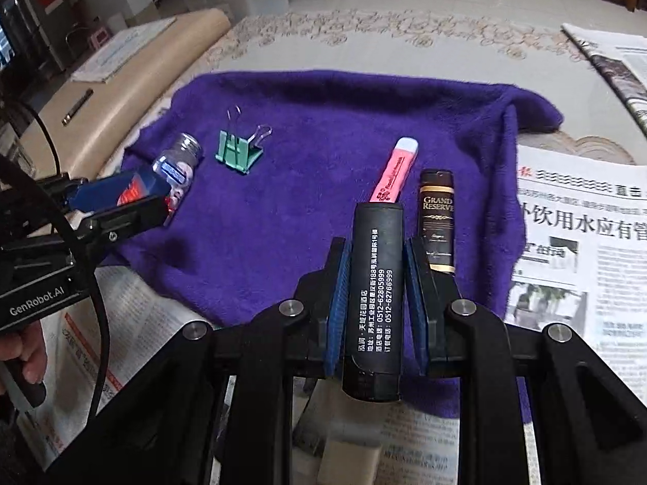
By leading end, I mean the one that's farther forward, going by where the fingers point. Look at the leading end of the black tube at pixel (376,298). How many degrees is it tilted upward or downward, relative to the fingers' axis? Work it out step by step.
Ends: upper (382,192); lower (369,402)
Axis, lower to upper (right, down, forward): (0.13, -0.94, 0.33)
Fingers: (0.15, -0.47, 0.87)
Result: 41° upward
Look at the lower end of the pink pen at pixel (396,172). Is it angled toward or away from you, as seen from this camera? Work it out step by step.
Ends: lower (380,207); upper (411,137)
Axis, upper to lower (right, down, forward): (-0.43, 0.85, -0.29)
Result: Toward me
